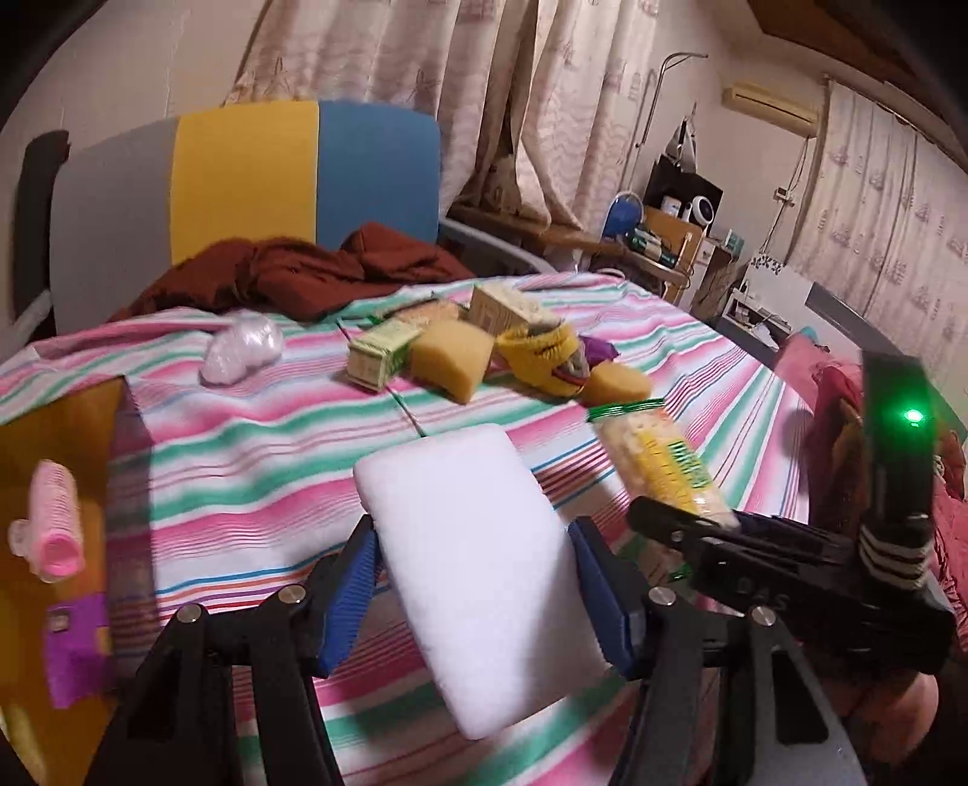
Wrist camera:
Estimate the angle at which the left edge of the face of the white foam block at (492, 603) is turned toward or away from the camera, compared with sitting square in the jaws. 9° toward
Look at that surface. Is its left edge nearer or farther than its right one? nearer
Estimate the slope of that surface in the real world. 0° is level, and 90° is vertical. 17°
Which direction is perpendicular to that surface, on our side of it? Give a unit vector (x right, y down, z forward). x=0.18, y=-0.61, z=-0.77
